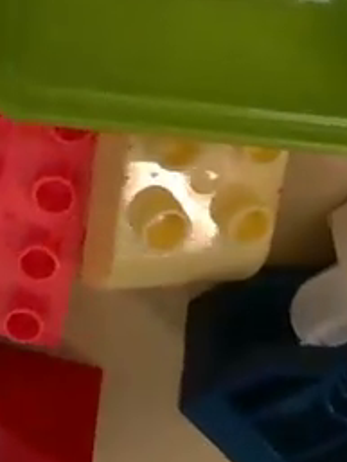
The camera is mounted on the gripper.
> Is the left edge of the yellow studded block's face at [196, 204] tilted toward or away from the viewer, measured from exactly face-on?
toward
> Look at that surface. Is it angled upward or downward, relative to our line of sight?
down
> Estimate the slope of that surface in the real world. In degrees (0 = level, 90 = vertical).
12 deg
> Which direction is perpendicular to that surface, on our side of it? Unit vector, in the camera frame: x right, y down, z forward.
(0.20, 0.43, -0.88)
